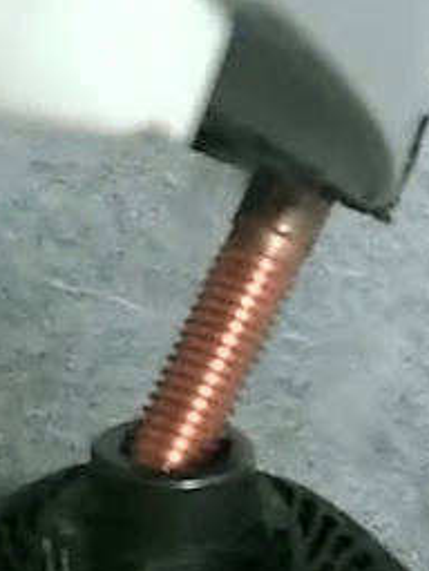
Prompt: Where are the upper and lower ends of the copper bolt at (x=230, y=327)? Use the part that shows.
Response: (x=302, y=184) and (x=157, y=472)

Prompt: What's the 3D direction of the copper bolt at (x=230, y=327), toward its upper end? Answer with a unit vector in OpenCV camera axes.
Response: [0.45, -0.89, 0.10]

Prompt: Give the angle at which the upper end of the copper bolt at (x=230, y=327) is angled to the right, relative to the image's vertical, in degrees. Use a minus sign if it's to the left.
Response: 27

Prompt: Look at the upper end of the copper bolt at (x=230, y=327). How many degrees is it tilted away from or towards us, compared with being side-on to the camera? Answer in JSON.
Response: {"direction": "away", "degrees": 4}

